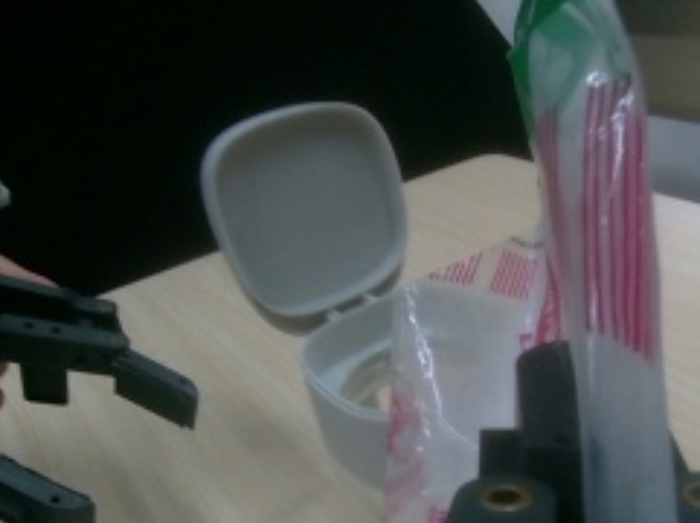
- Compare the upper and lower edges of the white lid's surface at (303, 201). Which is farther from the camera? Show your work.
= Normal (right, down, forward): x=0.50, y=0.27, z=-0.82
Result: Lower.
